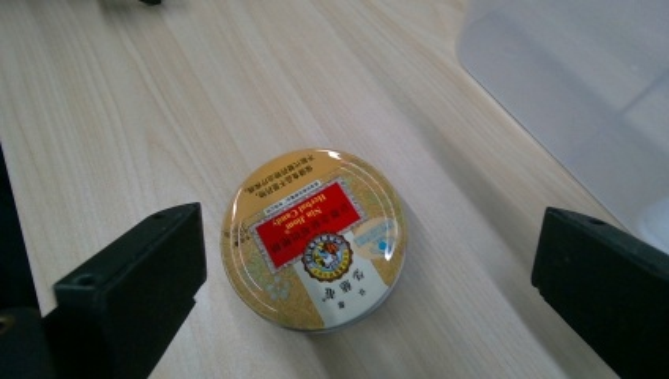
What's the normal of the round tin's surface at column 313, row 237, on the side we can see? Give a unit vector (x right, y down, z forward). (-0.06, -0.39, -0.92)
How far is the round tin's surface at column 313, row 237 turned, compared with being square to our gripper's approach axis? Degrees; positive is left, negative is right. 5
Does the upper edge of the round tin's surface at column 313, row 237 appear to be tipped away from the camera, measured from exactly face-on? yes
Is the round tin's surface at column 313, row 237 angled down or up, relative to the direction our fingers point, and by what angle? up by 41°
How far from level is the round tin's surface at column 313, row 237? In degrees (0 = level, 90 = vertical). 0°
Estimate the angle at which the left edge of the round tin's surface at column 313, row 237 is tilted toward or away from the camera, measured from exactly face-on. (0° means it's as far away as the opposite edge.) away from the camera by 7°
